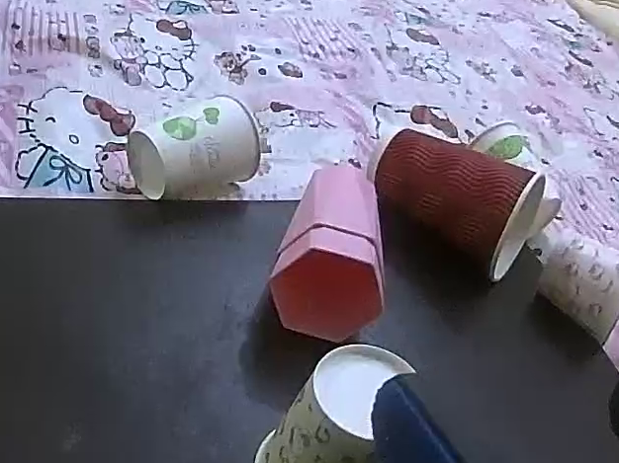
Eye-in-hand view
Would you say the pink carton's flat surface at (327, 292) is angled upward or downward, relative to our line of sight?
downward
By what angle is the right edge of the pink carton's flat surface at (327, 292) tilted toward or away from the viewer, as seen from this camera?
5 degrees toward the viewer
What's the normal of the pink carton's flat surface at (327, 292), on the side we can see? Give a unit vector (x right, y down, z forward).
(-0.09, 0.51, -0.86)
